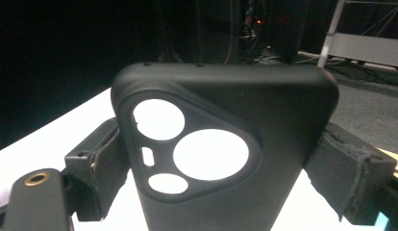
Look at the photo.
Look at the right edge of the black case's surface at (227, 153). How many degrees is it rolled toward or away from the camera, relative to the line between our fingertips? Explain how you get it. Normal (right, down, forward): x=0.01, y=0.48, z=-0.88
Line between the fingertips: x=1.00, y=0.01, z=0.03
Result: 1 deg toward the camera
